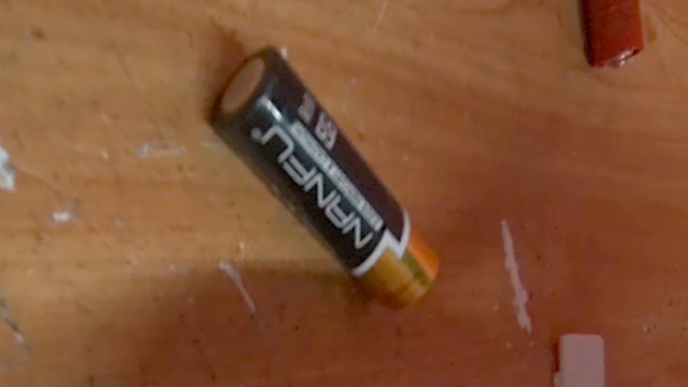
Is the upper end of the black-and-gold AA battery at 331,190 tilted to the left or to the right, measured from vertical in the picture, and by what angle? left by 39°
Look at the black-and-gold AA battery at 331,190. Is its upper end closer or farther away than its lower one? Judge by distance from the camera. closer
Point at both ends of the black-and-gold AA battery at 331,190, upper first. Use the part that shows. 235,72 and 420,298
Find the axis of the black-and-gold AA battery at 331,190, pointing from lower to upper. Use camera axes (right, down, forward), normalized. [-0.60, -0.65, -0.47]
